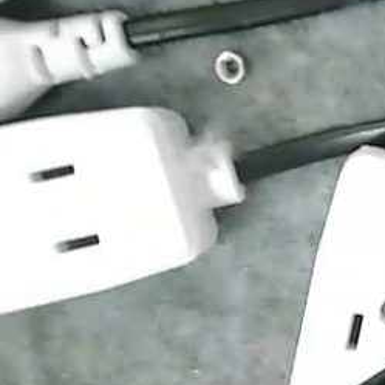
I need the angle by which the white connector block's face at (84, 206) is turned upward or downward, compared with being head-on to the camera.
downward by 5 deg
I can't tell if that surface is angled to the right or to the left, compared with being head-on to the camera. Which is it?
to the left
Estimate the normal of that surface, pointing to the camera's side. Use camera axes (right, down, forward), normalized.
(-0.26, 0.06, -0.96)
